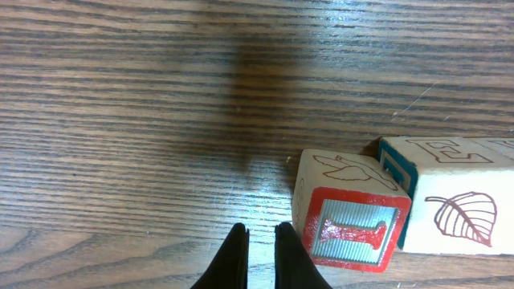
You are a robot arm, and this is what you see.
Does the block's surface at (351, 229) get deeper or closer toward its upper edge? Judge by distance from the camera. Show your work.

Normal (right, down, forward): x=-0.10, y=0.30, z=-0.95
Result: Closer.

